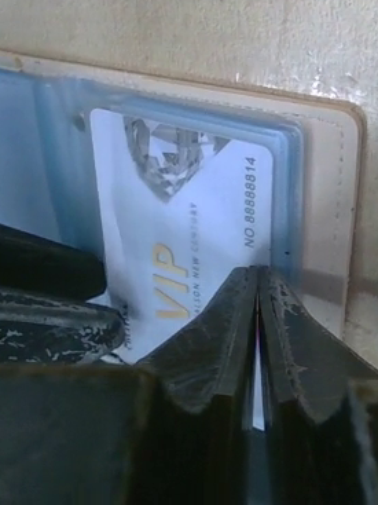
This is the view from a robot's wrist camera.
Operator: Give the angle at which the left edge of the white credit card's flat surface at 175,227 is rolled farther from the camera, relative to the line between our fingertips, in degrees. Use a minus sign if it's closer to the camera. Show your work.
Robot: Normal (right, down, forward): (-0.54, 0.46, -0.71)
Line between the fingertips: (0.99, 0.01, -0.12)
Result: 27
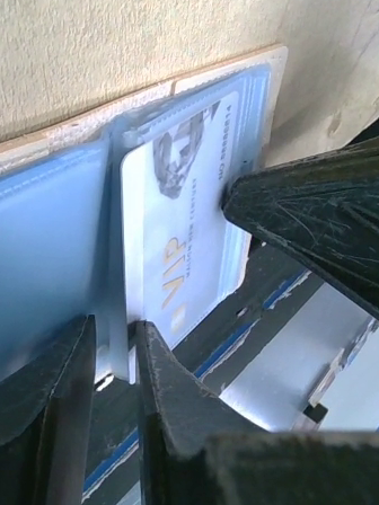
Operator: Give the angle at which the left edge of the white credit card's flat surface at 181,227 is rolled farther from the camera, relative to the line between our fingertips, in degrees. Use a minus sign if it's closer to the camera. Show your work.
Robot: Normal (right, down, forward): (0.80, 0.41, -0.45)
Line between the fingertips: (0.99, 0.01, 0.11)
Result: -48
